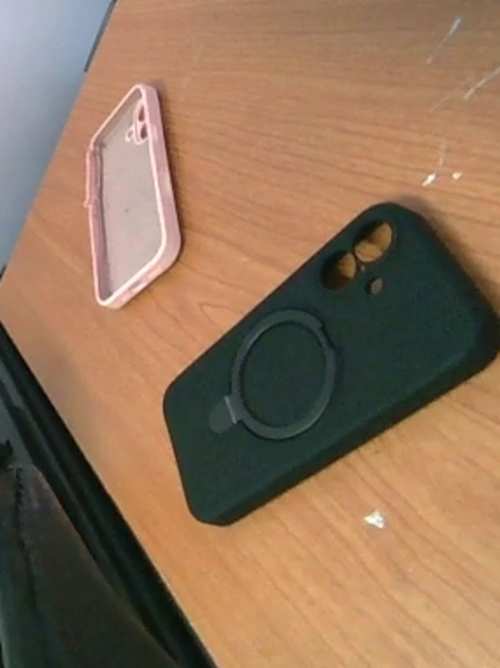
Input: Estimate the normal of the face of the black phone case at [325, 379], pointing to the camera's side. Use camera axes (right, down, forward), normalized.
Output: [-0.72, -0.23, -0.65]
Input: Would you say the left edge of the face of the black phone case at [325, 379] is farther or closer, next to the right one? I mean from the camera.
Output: farther
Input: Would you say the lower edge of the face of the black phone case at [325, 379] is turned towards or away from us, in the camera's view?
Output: towards
